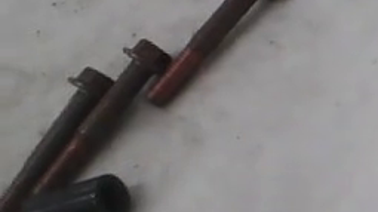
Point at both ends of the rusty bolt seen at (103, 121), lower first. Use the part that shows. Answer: (43, 199) and (158, 47)
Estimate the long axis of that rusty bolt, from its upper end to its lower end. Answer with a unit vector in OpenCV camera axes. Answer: (-0.55, 0.83, -0.09)
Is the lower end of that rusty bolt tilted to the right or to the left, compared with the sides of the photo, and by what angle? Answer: left by 37 degrees
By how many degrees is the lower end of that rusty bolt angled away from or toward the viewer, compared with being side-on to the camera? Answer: toward by 2 degrees
